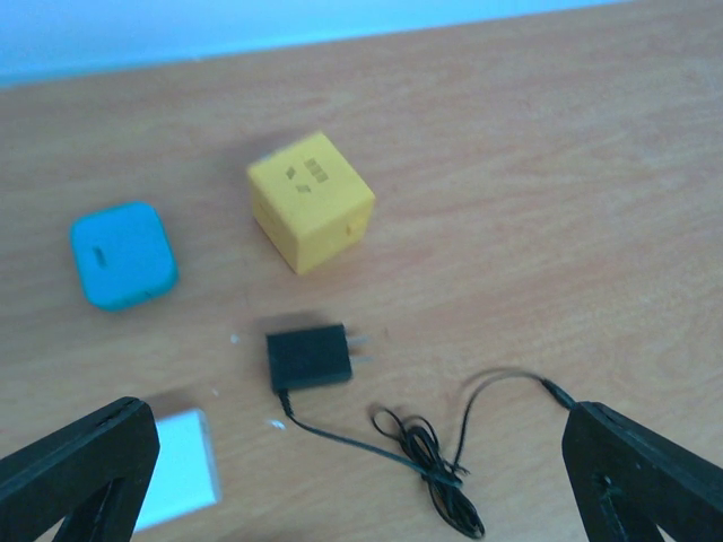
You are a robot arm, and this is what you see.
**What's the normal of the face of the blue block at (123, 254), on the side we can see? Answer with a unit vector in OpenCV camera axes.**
x=0.16, y=-0.37, z=-0.91

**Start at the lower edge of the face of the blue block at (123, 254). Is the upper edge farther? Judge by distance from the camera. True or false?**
true

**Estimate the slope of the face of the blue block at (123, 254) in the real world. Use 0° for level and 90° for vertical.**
2°

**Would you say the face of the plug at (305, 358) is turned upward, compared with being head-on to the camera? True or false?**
true

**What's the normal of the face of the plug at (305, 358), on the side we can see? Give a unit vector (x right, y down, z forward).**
x=0.15, y=-0.38, z=-0.91

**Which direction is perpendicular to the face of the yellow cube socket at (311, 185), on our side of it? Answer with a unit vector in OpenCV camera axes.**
x=0.15, y=-0.37, z=-0.92

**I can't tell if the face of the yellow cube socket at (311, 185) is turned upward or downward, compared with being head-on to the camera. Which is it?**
upward

